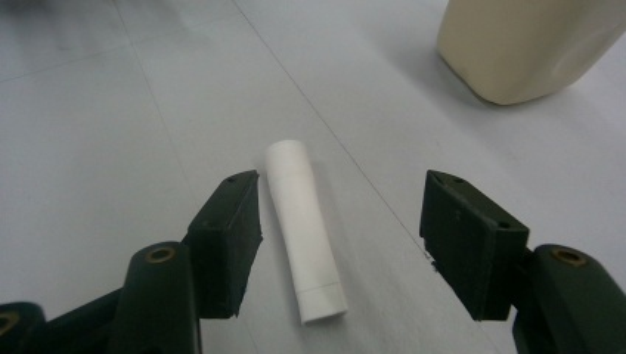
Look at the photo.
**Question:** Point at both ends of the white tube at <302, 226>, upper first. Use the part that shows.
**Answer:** <279, 142> and <328, 317>

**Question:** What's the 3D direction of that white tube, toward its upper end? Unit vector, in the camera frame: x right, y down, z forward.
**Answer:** (-0.27, -0.83, 0.49)

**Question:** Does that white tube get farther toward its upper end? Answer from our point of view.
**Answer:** yes

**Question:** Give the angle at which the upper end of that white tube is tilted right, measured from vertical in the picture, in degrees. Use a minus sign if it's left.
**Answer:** -16

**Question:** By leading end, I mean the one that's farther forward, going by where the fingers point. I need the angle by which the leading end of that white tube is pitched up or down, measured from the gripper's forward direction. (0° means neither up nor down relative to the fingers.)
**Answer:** 41 degrees up

